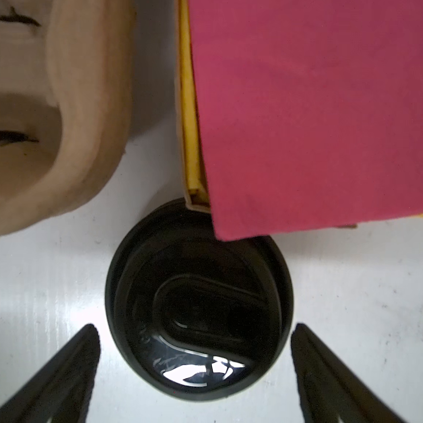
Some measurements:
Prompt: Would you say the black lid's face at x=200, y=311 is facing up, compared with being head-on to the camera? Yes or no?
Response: No

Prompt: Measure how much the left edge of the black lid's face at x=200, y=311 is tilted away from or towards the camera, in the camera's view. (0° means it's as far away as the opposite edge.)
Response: Away by 5 degrees

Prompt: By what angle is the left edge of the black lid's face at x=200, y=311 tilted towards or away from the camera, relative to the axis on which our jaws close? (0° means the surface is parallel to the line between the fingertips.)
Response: Away by 6 degrees

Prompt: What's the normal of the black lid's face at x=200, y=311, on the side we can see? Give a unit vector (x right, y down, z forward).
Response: x=-0.02, y=0.12, z=-0.99

